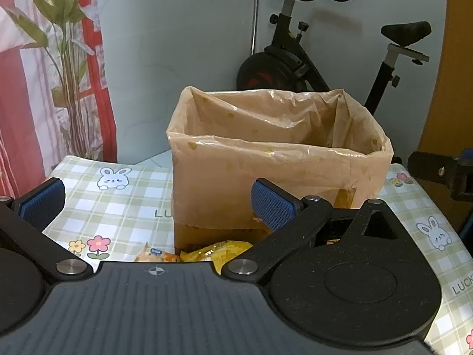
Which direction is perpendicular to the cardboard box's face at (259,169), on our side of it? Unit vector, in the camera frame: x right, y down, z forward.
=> (0.00, 0.60, -0.80)
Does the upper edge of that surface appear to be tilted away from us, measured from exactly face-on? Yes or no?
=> no
